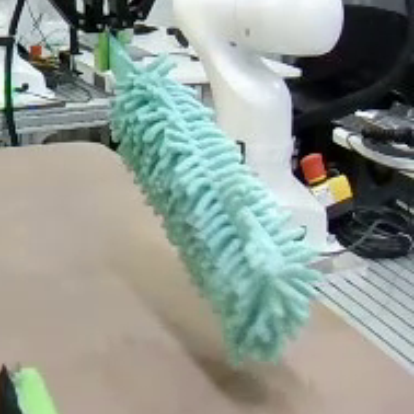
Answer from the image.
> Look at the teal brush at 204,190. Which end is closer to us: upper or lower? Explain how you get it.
Ends: upper 104,39; lower 292,348
Axis, lower to upper (right, down, forward): (-0.43, -0.68, 0.60)
Result: Lower.
